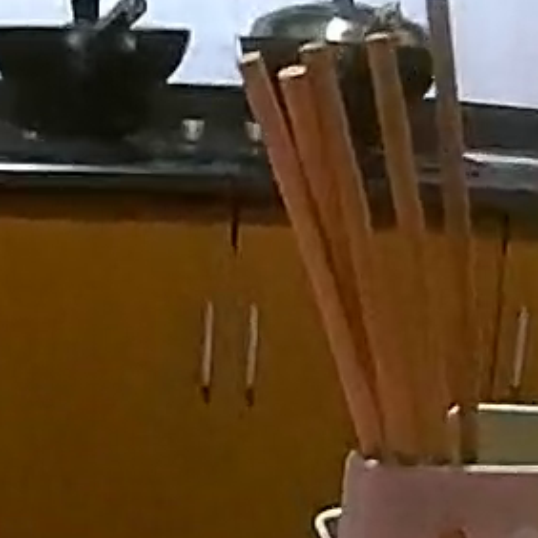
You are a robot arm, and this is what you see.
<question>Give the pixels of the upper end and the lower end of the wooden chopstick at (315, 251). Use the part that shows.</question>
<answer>(248, 50) and (375, 454)</answer>
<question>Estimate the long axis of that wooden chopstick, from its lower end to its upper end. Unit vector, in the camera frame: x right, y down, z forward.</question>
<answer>x=-0.29, y=-0.88, z=-0.36</answer>
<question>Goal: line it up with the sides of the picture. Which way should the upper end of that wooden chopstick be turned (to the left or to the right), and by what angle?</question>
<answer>turn it to the right by 18 deg</answer>
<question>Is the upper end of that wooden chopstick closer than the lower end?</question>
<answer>yep</answer>
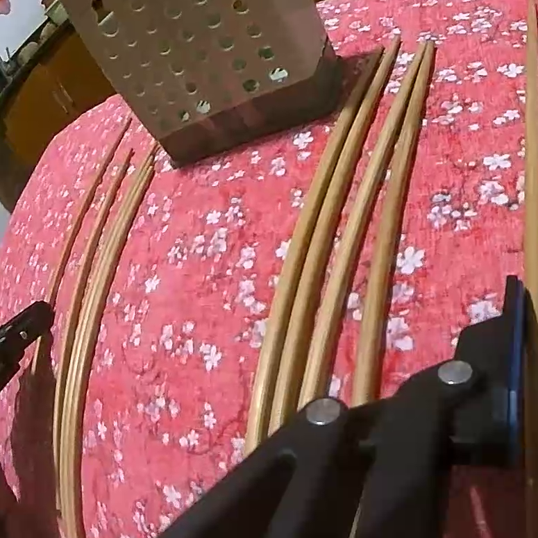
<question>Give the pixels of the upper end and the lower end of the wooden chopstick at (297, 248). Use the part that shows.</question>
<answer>(378, 48) and (253, 456)</answer>
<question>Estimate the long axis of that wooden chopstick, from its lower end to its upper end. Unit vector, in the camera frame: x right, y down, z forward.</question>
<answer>x=0.31, y=-0.87, z=0.37</answer>
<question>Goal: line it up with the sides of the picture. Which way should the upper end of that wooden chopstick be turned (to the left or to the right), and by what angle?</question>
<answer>turn it to the left by 17 deg</answer>
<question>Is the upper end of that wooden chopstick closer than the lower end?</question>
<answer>nope</answer>
